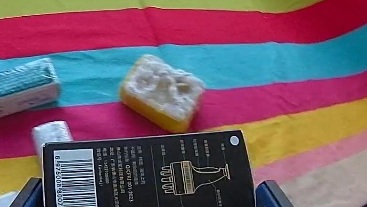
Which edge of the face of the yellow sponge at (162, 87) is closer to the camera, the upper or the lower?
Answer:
The lower edge
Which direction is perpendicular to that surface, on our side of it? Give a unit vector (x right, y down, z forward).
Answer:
[0.27, -0.46, -0.85]
